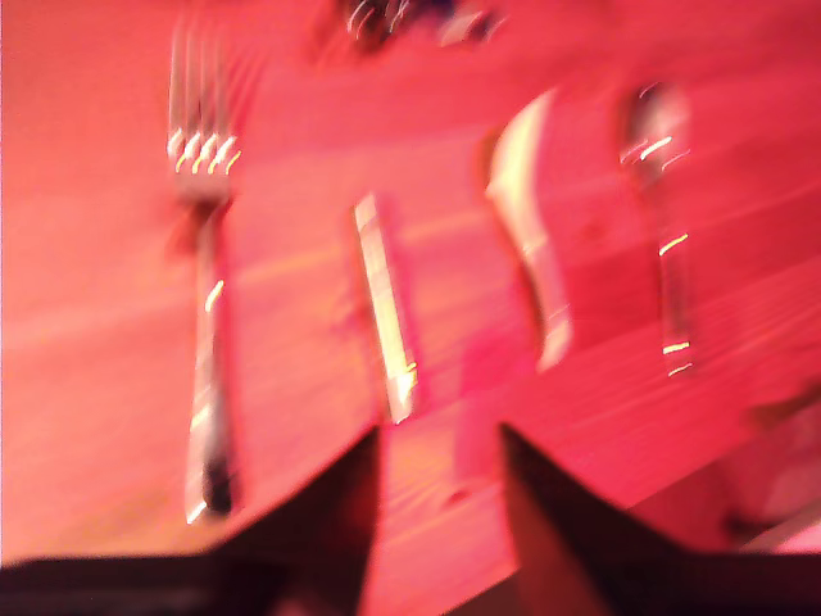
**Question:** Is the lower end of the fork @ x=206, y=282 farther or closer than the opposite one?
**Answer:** closer

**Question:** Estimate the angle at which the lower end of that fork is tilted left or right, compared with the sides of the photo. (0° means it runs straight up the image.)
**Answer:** 2° right

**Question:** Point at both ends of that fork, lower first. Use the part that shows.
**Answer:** x=214, y=519 and x=196, y=29

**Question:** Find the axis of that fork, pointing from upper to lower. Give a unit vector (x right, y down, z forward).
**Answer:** x=0.10, y=0.97, z=-0.22

